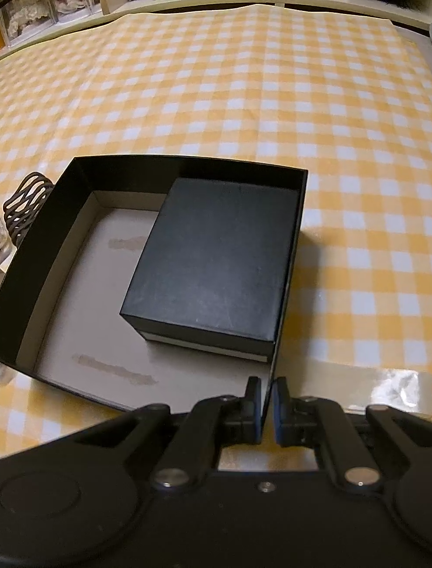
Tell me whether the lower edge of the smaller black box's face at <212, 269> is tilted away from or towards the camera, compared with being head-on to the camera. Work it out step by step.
Normal (right, down, forward): (-0.15, -0.43, -0.89)
Result: towards

